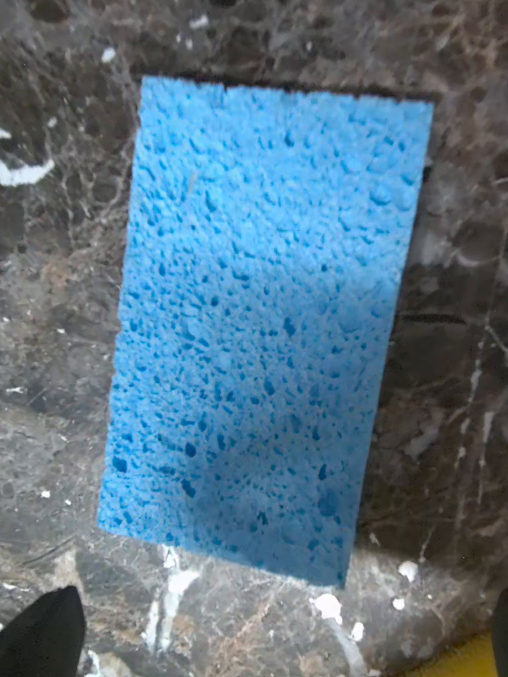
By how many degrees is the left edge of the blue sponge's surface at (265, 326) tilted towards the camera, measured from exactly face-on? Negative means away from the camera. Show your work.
Normal (right, down, forward): [-0.23, 0.05, -0.97]
Result: -12
